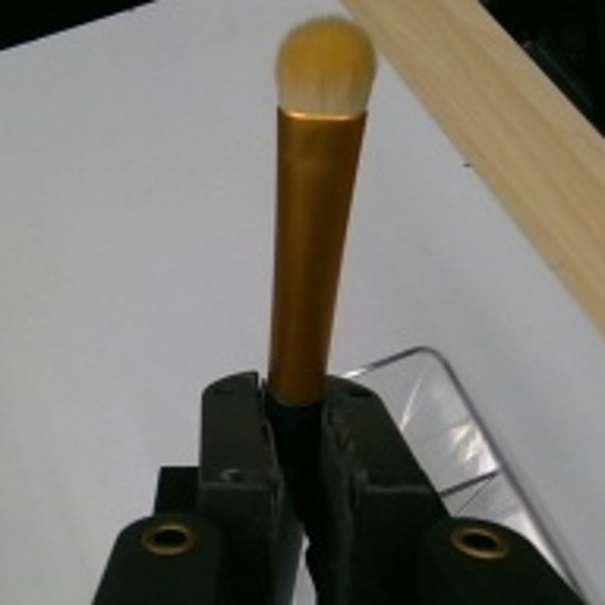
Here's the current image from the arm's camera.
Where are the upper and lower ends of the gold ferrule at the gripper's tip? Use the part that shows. [324, 112] and [293, 405]
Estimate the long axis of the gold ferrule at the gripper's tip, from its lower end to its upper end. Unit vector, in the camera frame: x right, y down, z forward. x=0.08, y=-0.82, z=-0.56
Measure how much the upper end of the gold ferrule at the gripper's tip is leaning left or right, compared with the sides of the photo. right by 6°
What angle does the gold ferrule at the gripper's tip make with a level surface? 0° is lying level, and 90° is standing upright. 66°
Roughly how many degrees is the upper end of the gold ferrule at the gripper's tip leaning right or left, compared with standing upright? left by 2°
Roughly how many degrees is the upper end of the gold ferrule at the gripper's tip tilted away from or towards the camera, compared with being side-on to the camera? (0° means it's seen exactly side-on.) towards by 32°
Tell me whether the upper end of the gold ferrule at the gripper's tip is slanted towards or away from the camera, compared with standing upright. away
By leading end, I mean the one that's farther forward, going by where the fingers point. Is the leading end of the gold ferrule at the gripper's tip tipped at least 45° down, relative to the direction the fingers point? yes
